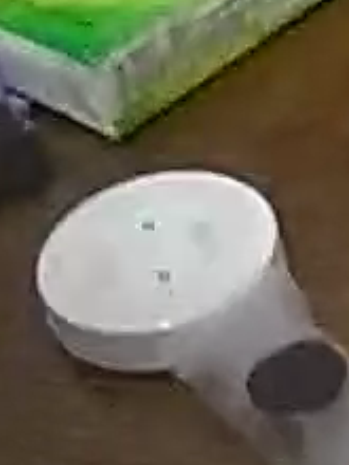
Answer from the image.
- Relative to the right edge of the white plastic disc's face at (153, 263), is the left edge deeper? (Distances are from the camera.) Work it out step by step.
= Normal (right, down, forward): [-0.23, -0.72, -0.65]
Result: yes
